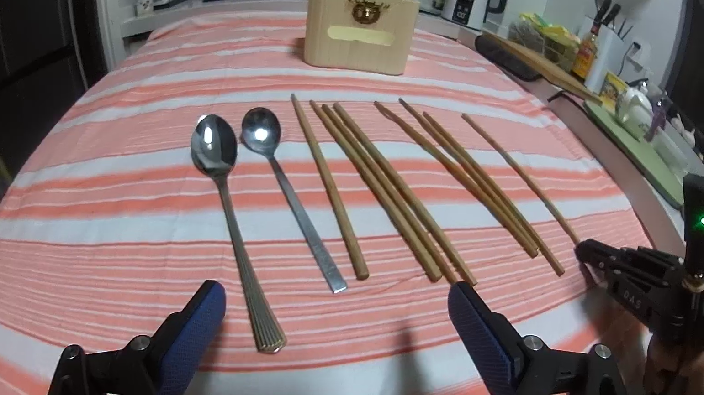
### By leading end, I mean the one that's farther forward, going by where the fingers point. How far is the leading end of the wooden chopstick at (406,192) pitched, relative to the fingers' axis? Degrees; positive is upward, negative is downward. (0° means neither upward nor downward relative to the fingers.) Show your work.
Ends: upper (333,104); lower (474,285)
Axis, lower to upper (right, down, forward): x=-0.43, y=-0.69, z=0.58
Fingers: x=-0.07, y=-0.24, z=0.97
Result: 34

